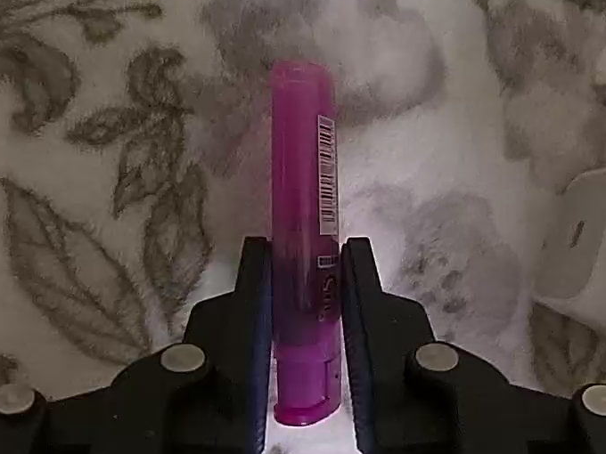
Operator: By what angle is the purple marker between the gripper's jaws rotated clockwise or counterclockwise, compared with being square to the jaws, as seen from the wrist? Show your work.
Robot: Ends: upper column 304, row 61; lower column 310, row 424
Axis, lower to upper (right, down, forward): (-0.02, -1.00, -0.05)
Fingers: (-0.02, -0.46, 0.89)
Result: Counterclockwise by 1 deg
